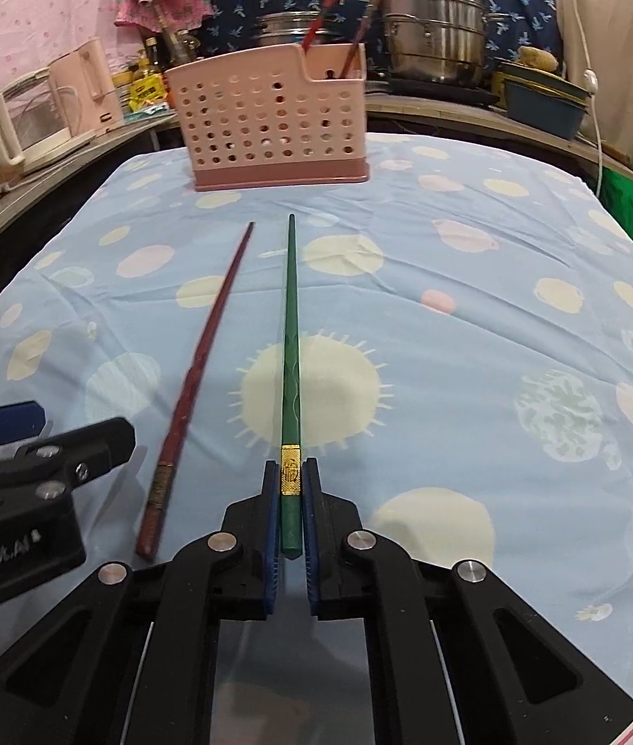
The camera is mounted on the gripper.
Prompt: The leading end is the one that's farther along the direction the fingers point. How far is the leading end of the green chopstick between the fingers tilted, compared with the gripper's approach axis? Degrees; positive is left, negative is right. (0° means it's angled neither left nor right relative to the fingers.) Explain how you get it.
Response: Ends: upper (292, 214); lower (290, 559)
Axis, lower to upper (right, down, forward): [-0.04, -0.73, 0.68]
Fingers: [-0.07, -0.22, 0.97]
Result: 0

